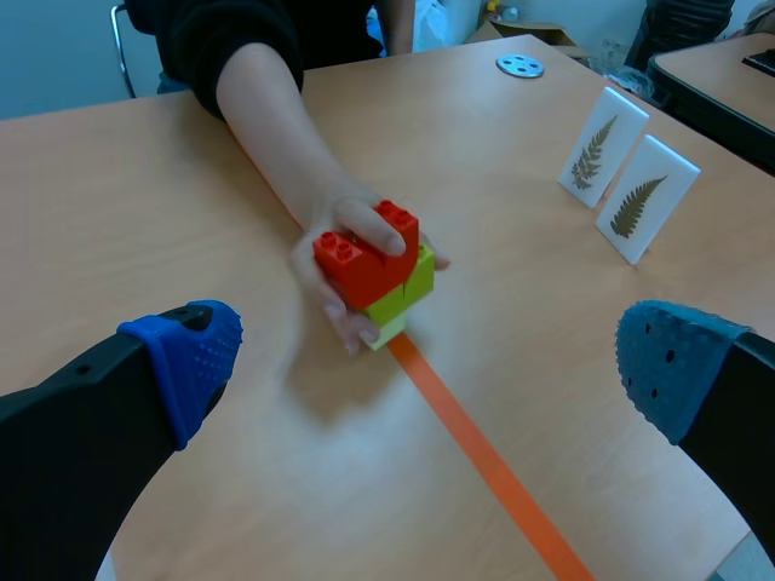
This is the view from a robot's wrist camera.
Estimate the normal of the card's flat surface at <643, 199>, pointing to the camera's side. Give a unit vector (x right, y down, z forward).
x=-0.91, y=0.25, z=-0.34
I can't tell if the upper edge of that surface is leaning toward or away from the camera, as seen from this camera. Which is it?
toward
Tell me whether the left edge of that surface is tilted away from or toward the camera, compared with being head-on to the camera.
away
